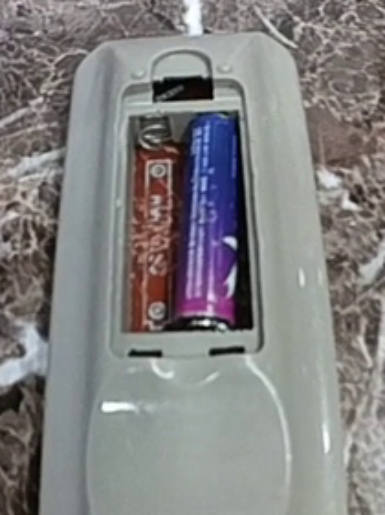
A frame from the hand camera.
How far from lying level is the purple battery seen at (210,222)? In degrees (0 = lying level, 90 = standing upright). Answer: 2 degrees
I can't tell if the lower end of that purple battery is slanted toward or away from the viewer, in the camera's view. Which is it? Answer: toward
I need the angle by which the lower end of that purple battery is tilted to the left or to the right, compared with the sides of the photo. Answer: 4 degrees left
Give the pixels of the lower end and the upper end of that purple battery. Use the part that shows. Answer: (203,330) and (217,114)
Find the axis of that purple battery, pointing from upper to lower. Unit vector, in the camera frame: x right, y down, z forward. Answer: [-0.07, 0.87, -0.49]
